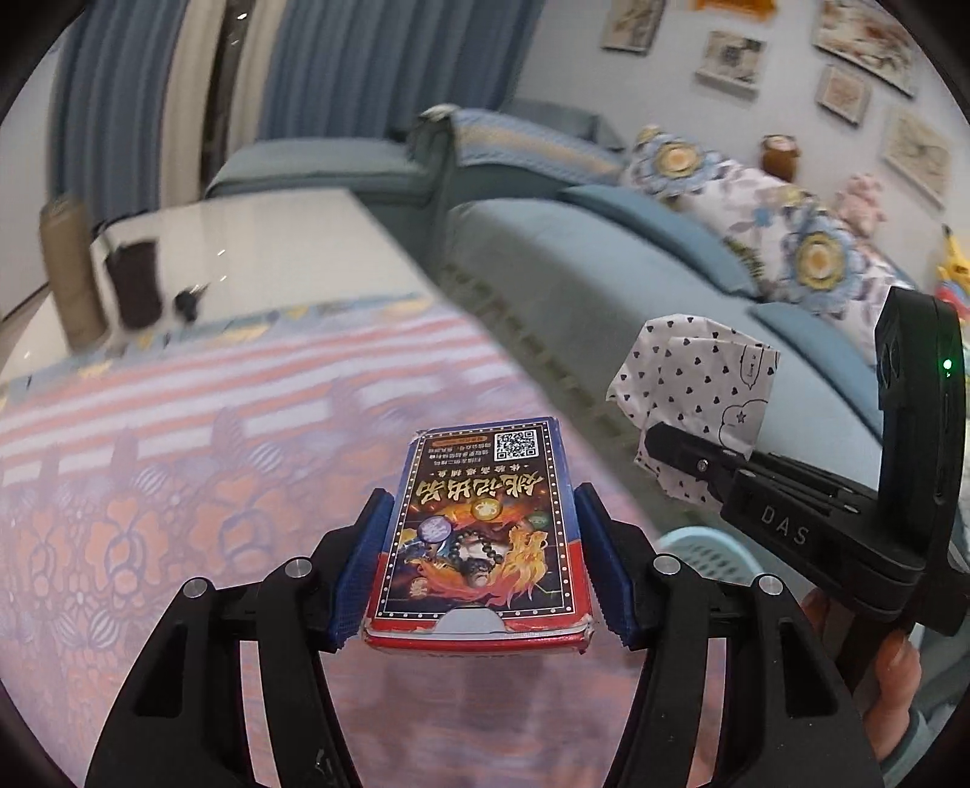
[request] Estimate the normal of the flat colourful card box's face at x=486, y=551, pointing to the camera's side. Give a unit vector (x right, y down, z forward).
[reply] (-0.15, -0.84, -0.51)
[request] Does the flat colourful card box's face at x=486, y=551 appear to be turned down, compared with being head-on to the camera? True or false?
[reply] False
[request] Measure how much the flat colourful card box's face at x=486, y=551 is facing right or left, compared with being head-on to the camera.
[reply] 11 degrees left
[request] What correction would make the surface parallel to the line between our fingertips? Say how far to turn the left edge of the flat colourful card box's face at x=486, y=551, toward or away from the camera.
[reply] Turn it 10 degrees toward the camera
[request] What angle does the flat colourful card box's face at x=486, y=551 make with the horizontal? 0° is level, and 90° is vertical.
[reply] 24 degrees
